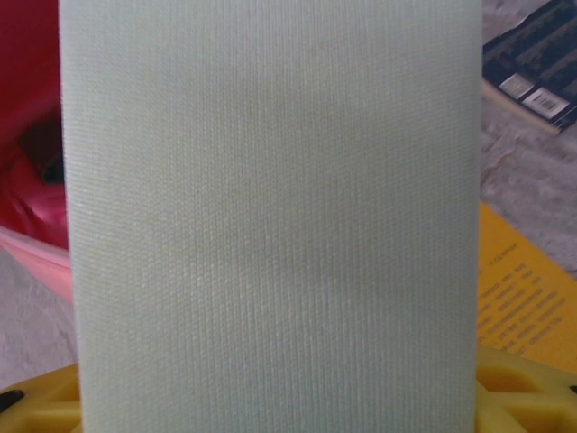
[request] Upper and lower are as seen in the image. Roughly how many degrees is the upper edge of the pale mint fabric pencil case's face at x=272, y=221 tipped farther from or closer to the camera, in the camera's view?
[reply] closer to the camera by 3°
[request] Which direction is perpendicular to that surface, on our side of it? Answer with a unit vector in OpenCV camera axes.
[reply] (0.03, 0.04, -1.00)
